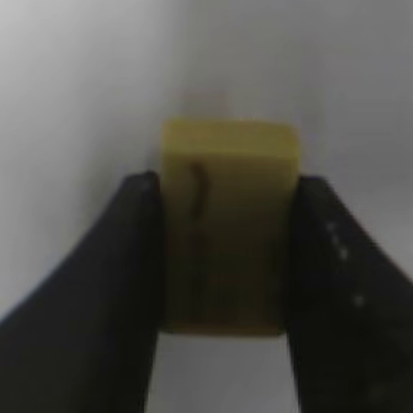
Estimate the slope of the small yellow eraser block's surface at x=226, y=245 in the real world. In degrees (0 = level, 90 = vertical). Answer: 8°
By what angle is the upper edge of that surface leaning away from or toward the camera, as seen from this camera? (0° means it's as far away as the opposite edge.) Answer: toward by 26°
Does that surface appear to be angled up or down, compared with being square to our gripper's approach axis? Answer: up
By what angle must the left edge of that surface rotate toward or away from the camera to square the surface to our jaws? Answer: turn it toward the camera by 1°
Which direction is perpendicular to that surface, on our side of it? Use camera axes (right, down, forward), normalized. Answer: x=-0.03, y=0.40, z=-0.92
